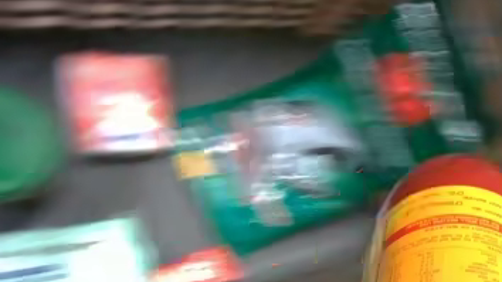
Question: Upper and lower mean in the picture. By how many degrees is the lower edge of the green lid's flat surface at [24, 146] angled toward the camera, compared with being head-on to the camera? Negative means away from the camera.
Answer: 10

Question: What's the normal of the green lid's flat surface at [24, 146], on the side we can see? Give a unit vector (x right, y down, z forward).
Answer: [0.27, -0.20, -0.94]

